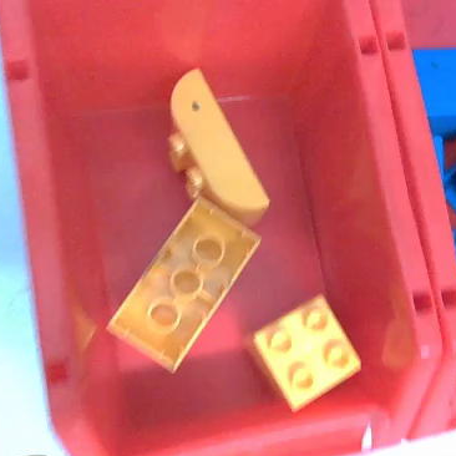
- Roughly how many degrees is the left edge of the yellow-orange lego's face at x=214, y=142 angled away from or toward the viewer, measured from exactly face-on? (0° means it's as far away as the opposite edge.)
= 5 deg toward the viewer
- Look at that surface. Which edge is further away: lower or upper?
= the upper edge
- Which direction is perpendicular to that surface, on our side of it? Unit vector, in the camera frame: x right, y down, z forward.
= [0.10, -0.27, -0.96]
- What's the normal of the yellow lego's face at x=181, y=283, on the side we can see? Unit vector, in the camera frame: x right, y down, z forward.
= [0.07, -0.27, -0.96]
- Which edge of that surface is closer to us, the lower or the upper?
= the lower edge
